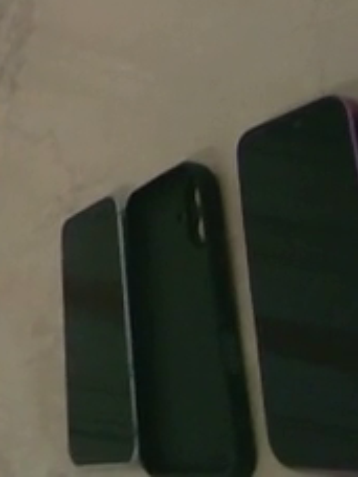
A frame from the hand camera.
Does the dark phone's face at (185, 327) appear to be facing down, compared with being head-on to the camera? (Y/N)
N

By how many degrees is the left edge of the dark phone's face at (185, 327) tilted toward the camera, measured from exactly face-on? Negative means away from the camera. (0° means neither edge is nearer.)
-55

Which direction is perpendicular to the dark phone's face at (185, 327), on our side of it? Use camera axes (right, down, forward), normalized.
[-0.81, -0.18, -0.56]

